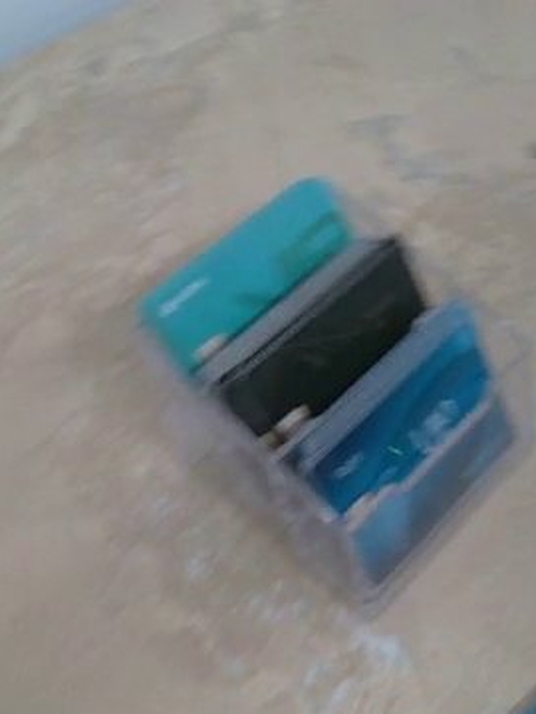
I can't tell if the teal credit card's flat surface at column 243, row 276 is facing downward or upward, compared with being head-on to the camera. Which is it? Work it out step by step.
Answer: Normal (right, down, forward): x=0.44, y=-0.17, z=-0.88
Result: upward
